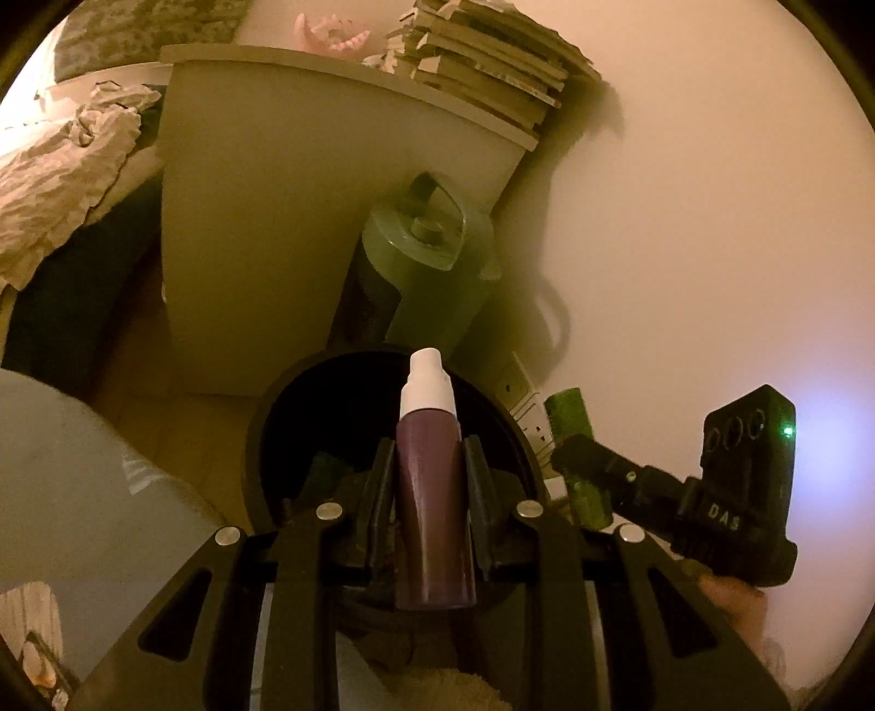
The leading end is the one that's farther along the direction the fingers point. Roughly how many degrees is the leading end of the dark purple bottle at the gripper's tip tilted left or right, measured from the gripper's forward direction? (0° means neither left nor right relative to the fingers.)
Left by 1 degree.

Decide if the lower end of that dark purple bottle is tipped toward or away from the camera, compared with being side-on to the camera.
Toward.

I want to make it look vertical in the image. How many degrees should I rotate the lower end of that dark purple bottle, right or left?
Turn it left by 2 degrees.

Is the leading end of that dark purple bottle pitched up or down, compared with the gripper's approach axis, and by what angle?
Up by 34 degrees.

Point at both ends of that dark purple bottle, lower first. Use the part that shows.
(434,609) and (427,348)

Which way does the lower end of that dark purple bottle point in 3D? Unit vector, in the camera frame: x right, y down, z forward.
[0.04, 0.74, -0.67]

